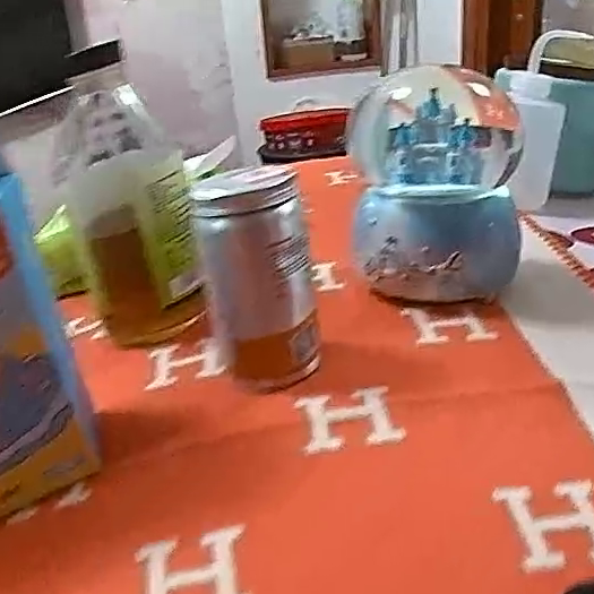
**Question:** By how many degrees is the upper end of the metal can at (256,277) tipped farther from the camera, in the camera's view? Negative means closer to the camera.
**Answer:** -20

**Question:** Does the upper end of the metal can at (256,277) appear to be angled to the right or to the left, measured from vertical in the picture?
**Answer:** Left

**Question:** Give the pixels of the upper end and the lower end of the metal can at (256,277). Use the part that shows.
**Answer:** (239,169) and (275,388)

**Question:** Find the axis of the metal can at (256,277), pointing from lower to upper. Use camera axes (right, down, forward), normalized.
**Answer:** (-0.14, -0.92, -0.37)

